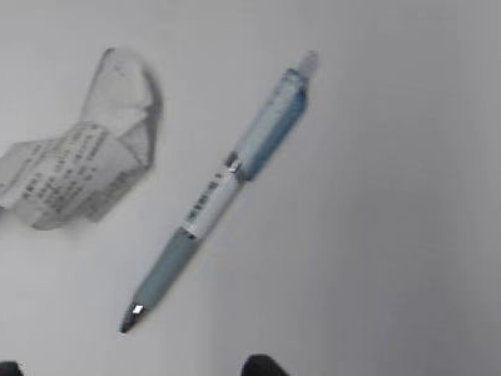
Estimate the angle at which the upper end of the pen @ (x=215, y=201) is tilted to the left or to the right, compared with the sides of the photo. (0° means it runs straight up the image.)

right by 37 degrees

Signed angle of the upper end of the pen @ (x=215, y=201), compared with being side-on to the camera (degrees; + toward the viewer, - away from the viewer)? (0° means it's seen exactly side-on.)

-4

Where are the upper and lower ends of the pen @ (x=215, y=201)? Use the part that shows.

(x=322, y=58) and (x=120, y=331)

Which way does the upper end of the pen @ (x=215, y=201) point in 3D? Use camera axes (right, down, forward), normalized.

x=0.59, y=-0.80, z=0.11

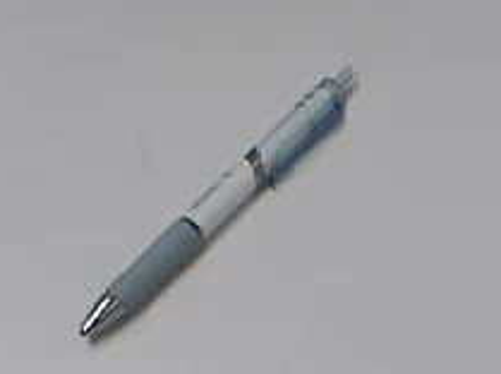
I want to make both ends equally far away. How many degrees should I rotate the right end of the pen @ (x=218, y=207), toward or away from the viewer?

turn it toward the viewer by 27 degrees

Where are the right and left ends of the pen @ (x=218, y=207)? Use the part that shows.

(x=359, y=77) and (x=81, y=335)

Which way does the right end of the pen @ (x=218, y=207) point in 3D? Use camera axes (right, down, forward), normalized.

x=0.65, y=-0.60, z=0.47

